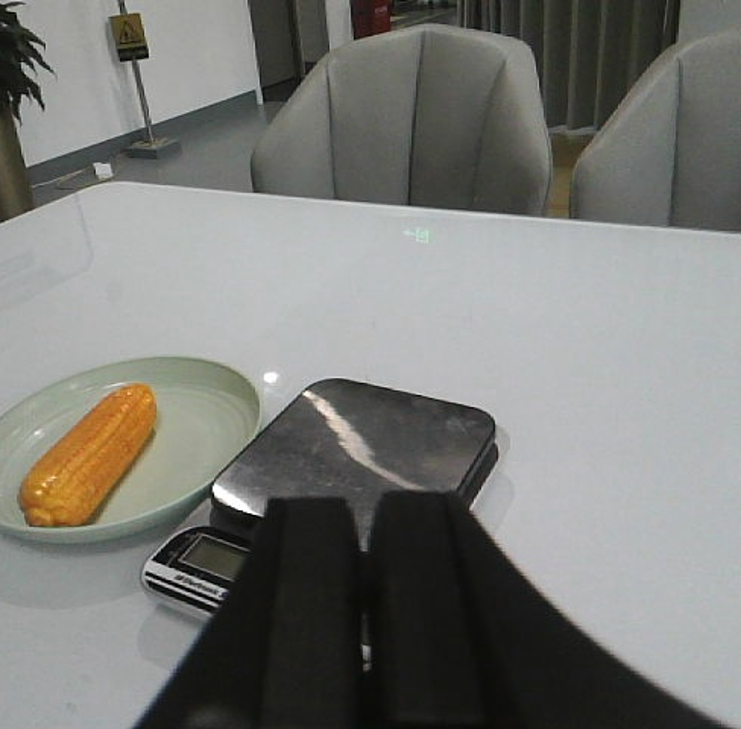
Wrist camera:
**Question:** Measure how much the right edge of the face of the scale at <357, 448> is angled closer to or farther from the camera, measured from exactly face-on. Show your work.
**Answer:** Normal (right, down, forward): (-0.08, -0.86, -0.51)
Result: closer to the camera by 8 deg

